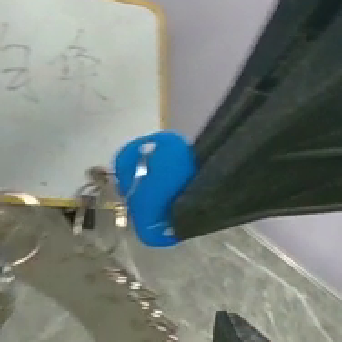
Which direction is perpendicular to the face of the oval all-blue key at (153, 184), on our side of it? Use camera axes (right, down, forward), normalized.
[0.35, 0.57, -0.75]

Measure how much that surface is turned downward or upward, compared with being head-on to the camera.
38 degrees down

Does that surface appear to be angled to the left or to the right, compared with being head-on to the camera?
right

